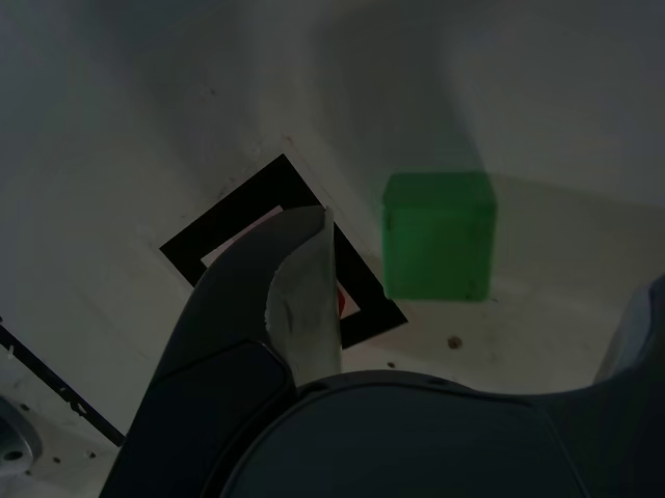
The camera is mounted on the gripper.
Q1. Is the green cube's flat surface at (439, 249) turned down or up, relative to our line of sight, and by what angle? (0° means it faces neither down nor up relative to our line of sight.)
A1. 27 degrees down

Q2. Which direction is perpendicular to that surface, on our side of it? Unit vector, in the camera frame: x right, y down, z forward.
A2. (-0.23, 0.45, -0.87)

